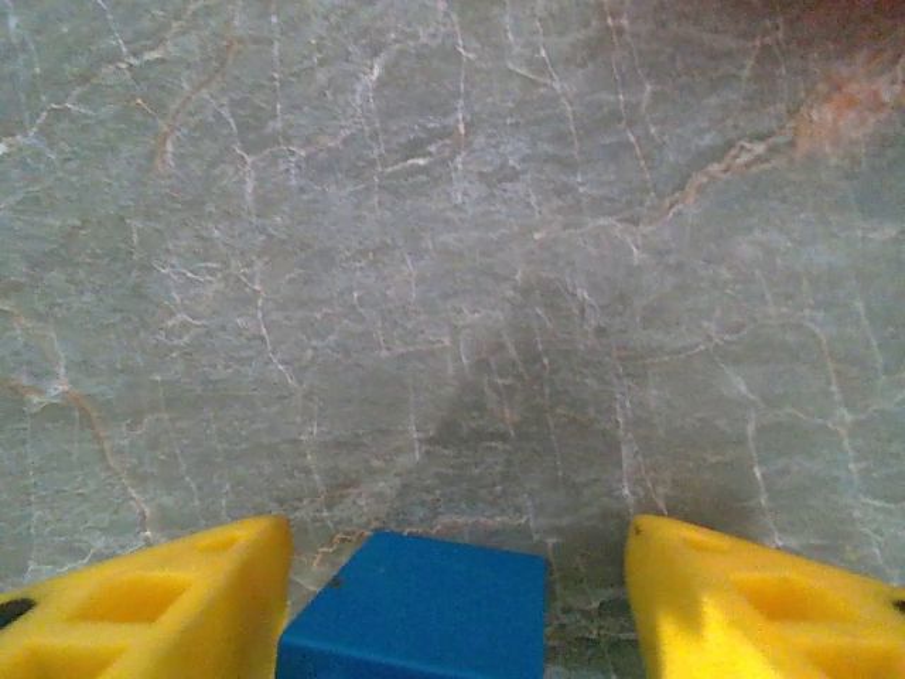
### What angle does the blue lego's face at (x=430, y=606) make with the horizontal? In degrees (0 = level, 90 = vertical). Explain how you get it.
Normal (right, down, forward): [0.09, -1.00, -0.03]
Up: [-0.17, 0.00, -0.98]
Result: 89°

